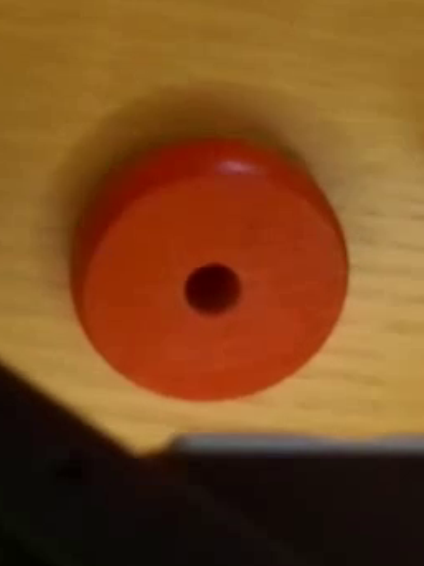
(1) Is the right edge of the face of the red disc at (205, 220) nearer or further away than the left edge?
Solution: further away
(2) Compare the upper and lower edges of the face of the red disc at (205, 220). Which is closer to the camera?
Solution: upper
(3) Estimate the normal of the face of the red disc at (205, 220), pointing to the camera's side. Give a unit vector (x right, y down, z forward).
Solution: x=0.18, y=0.52, z=-0.83
